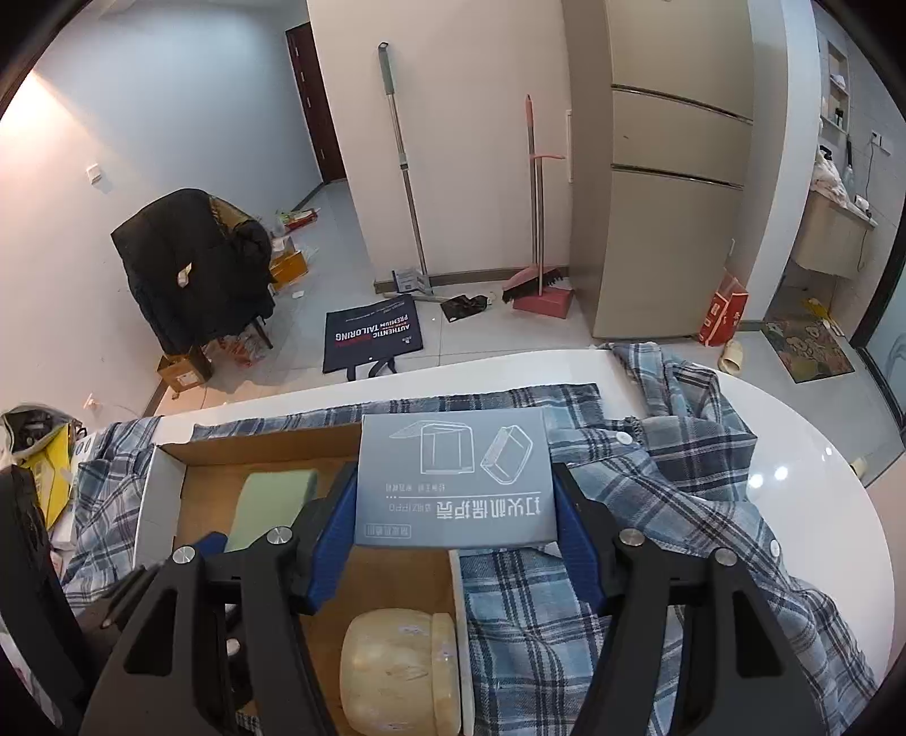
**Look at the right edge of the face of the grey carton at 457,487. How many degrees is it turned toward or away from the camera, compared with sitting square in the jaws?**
2 degrees toward the camera

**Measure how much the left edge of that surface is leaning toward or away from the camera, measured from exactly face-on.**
1 degree away from the camera

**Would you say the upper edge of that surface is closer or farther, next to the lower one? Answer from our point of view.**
farther

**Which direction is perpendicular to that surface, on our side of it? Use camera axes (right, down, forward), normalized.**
(-0.03, -0.53, -0.85)

